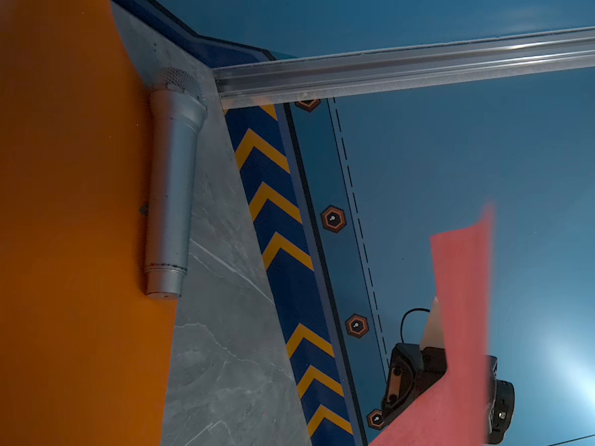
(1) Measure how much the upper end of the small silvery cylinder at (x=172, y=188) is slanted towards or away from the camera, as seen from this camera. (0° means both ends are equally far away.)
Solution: 29° away from the camera
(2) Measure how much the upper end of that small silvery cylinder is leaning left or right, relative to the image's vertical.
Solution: 5° right
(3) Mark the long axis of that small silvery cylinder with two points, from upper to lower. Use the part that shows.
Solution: (x=181, y=70) and (x=163, y=298)
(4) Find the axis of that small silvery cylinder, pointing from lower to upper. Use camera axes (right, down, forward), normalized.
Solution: (0.03, -0.90, 0.43)
